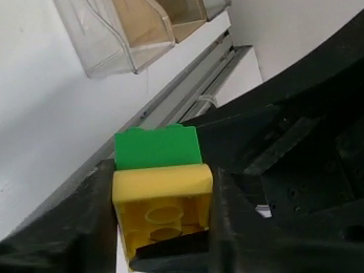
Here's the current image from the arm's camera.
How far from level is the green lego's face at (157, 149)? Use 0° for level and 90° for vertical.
61°.
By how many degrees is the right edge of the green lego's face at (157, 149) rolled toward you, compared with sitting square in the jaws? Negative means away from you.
-2
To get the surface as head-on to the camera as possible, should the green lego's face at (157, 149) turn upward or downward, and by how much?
Turn it downward by 36°.
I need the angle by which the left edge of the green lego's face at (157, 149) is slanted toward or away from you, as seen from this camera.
0°.
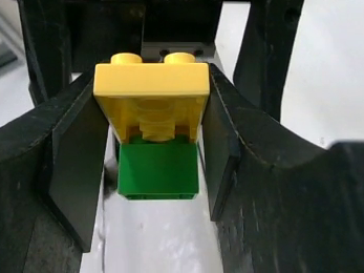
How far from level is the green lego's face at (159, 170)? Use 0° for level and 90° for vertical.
34°.
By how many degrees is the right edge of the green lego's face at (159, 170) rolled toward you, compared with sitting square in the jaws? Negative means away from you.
-1
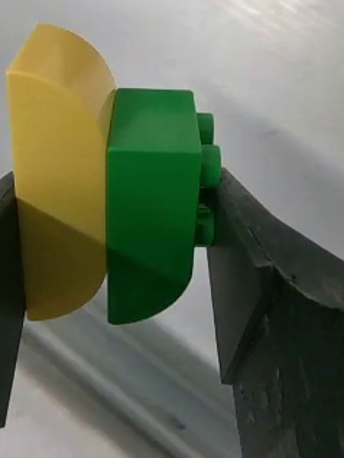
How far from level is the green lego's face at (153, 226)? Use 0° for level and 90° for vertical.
24°.
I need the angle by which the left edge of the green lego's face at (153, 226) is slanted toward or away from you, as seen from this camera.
Away from me by 2°.
